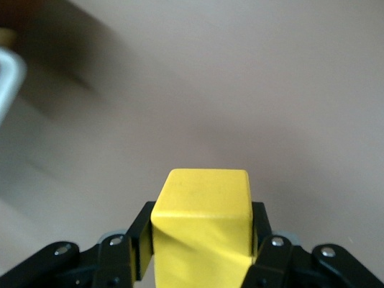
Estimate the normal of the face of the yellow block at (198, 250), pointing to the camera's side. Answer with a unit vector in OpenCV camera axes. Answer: (-0.15, 0.27, -0.95)
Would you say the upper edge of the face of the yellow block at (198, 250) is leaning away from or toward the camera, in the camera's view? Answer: toward the camera
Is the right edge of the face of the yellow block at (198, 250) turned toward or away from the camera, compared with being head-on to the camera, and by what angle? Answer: toward the camera by 8°
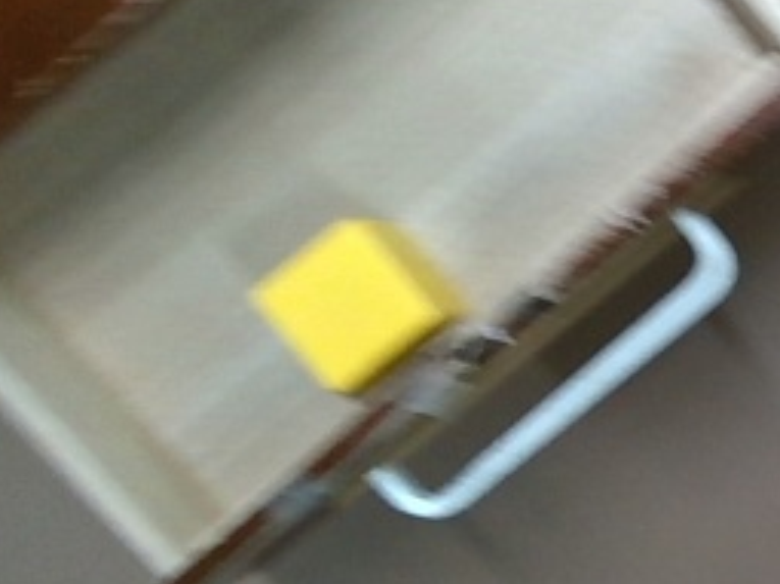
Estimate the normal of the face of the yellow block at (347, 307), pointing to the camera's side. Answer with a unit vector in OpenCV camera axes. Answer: (-0.41, -0.05, -0.91)
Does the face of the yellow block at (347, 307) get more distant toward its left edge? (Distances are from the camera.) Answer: yes
